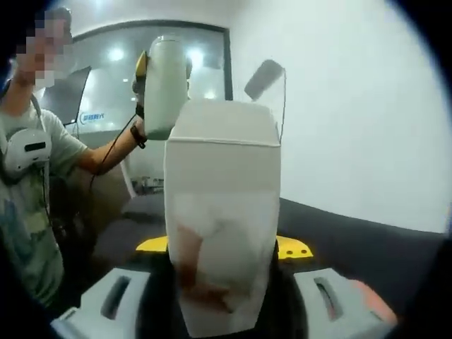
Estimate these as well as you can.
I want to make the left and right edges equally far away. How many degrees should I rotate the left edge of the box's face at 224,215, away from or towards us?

Turn it 8° away from us.

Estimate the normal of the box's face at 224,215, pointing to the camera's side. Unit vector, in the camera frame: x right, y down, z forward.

[0.14, -0.06, -0.99]

